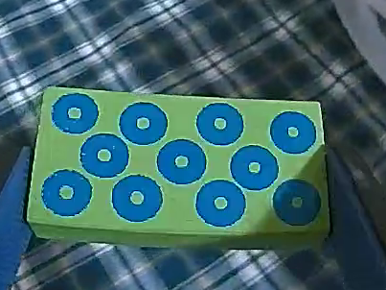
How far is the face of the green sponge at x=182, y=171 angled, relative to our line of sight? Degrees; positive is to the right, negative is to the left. 5
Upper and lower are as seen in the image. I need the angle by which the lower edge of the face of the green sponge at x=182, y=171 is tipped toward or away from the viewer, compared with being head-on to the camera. 17° toward
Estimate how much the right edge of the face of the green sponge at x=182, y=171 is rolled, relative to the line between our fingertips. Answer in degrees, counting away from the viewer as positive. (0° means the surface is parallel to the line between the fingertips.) 4
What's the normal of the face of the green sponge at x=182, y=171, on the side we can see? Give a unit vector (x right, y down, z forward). x=0.10, y=-0.34, z=-0.94
